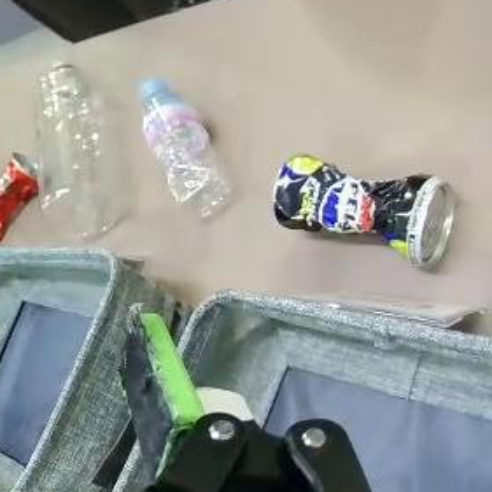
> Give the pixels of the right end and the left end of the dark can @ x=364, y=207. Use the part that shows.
x=451, y=226 and x=275, y=188
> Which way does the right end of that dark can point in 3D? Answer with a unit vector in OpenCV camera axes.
[0.72, 0.22, -0.65]
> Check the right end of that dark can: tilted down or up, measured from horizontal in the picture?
down
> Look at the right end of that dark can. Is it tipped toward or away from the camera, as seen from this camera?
toward
